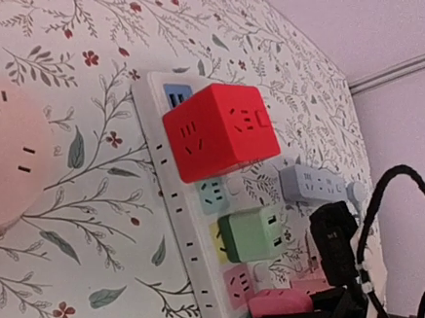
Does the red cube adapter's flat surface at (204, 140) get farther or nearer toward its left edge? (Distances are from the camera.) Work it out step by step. Normal (right, down, forward): (-0.61, 0.13, -0.78)
Result: Farther
